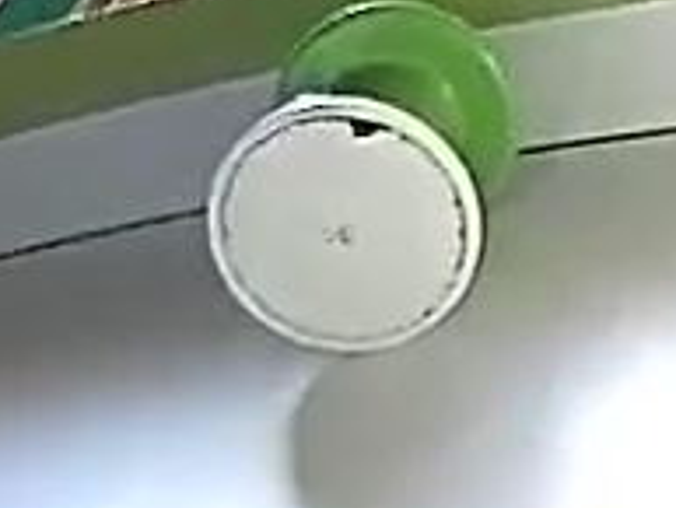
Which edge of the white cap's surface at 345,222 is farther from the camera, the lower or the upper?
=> lower
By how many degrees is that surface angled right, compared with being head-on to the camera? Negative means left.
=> -15
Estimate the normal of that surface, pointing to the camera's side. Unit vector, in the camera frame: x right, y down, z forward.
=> [-0.23, 0.46, -0.85]
